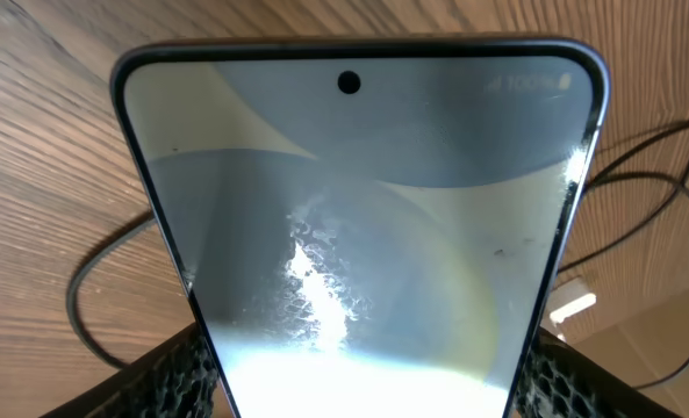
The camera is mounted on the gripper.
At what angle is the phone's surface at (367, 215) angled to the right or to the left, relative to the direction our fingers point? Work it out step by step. Normal (right, down, forward): x=-0.09, y=0.50, z=-0.86
Fingers: x=0.07, y=-0.44, z=0.90
Result: To the left by 1°
